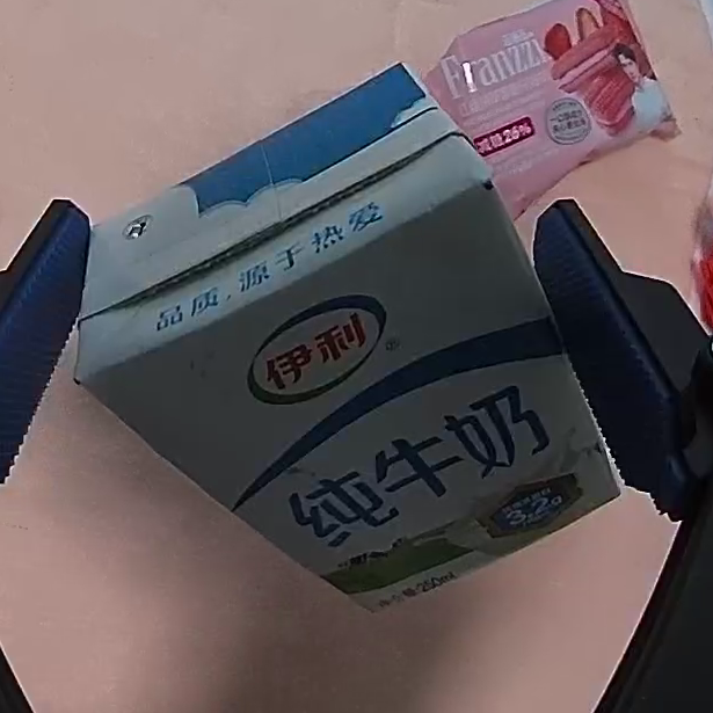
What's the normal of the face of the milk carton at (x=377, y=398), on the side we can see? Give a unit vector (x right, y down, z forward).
x=0.14, y=0.66, z=-0.74
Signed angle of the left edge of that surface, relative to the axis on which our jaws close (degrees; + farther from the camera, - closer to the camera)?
-4
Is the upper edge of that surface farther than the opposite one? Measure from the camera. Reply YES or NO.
NO
